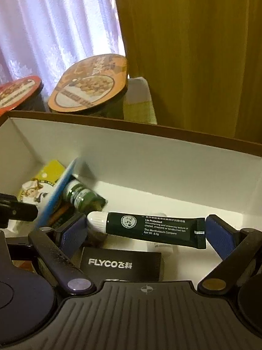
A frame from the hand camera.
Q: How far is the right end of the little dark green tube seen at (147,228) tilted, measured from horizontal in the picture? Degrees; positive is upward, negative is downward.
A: -8
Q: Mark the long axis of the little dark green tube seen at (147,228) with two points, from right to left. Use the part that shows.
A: (207,235) and (86,217)
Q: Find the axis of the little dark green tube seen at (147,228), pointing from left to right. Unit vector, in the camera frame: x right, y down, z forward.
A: (0.98, 0.12, -0.18)
